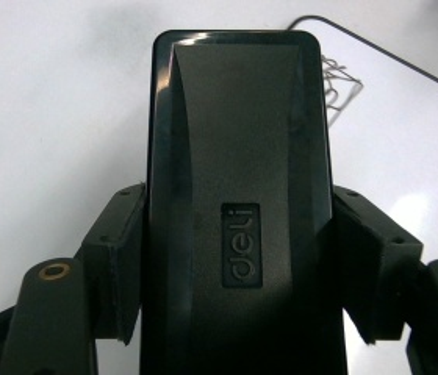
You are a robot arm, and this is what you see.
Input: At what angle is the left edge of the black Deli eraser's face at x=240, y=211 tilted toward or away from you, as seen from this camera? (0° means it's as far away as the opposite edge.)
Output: 7 degrees toward
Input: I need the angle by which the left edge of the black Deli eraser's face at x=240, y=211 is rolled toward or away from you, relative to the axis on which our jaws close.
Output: 1 degree toward
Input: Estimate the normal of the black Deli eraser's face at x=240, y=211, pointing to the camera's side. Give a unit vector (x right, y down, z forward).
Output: x=0.07, y=-0.20, z=-0.98
